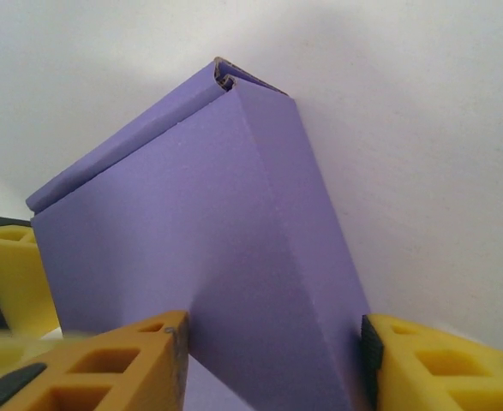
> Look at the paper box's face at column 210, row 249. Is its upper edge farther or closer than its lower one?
closer
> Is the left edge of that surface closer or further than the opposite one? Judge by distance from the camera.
further
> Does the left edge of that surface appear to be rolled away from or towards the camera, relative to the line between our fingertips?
away
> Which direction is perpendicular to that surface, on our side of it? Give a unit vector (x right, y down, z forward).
x=-0.54, y=0.09, z=-0.84
